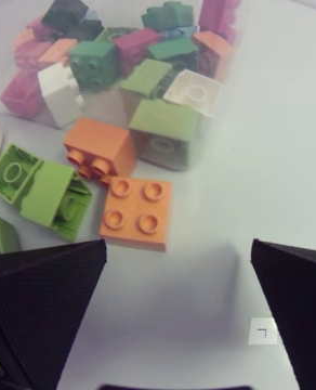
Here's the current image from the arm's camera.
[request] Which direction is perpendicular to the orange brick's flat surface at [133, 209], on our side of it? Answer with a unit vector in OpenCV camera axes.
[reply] (-0.08, -0.36, -0.93)
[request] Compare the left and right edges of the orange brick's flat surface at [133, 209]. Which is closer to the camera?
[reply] Right
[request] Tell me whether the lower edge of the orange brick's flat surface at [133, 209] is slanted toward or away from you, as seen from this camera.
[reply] Toward
